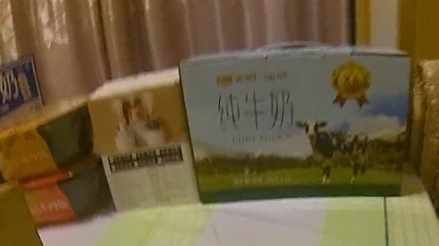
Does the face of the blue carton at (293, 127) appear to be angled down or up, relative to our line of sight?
Down
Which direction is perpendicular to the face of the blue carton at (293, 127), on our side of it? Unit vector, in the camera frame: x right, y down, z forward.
x=-0.14, y=0.27, z=-0.95
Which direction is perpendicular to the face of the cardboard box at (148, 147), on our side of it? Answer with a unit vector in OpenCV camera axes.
x=-0.17, y=0.27, z=-0.95
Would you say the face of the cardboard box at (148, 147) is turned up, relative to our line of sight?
No
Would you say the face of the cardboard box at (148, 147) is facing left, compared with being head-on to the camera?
Yes
